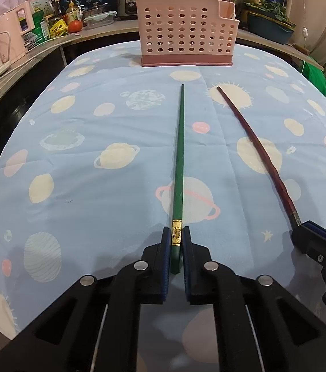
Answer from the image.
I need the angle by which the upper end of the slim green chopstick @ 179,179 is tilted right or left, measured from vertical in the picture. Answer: 3 deg right
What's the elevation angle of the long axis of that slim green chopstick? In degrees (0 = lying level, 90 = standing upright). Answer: 1 deg
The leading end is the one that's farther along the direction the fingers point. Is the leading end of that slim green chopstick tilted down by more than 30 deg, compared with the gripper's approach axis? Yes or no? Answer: no
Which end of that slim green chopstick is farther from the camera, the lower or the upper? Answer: upper
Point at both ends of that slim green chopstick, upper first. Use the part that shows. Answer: 182,84 and 174,274
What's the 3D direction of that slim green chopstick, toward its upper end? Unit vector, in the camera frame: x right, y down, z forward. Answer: x=0.08, y=-0.86, z=0.50
